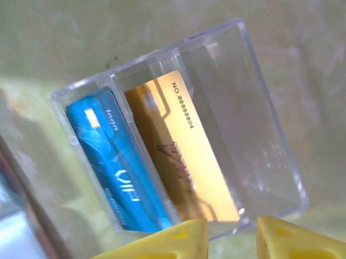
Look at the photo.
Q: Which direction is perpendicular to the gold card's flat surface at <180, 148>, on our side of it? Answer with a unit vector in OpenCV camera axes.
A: (-0.62, 0.38, -0.69)
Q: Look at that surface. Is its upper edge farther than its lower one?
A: no
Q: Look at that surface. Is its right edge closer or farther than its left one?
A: closer
